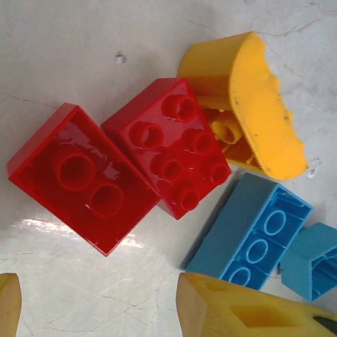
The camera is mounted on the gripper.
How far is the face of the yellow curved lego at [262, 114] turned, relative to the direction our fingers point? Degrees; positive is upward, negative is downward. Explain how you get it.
Normal (right, down, forward): [0.52, 0.25, -0.81]
Fingers: [-0.22, -0.41, 0.89]
Result: 9

